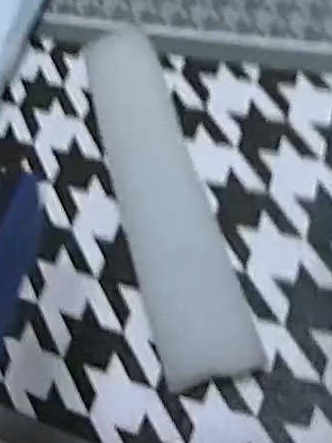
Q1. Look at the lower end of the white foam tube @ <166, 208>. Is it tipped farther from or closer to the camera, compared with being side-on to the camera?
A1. closer to the camera

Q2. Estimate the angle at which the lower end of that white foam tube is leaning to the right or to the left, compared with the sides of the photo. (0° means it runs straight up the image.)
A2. to the right by 17°

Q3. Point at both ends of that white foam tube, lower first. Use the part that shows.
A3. <223, 380> and <113, 33>

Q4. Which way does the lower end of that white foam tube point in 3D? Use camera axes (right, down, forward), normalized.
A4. [0.26, 0.86, -0.44]

